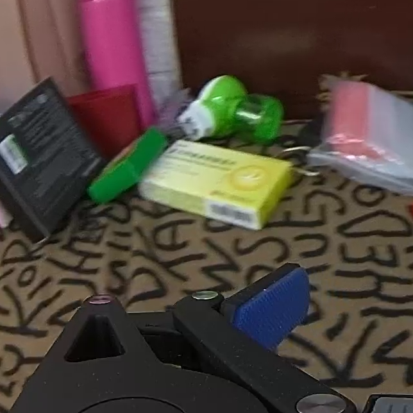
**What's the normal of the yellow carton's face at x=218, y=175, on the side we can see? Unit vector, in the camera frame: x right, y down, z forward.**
x=-0.20, y=-0.76, z=-0.62

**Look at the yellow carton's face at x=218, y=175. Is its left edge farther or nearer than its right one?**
Farther

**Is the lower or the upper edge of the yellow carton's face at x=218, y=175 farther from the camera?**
Upper

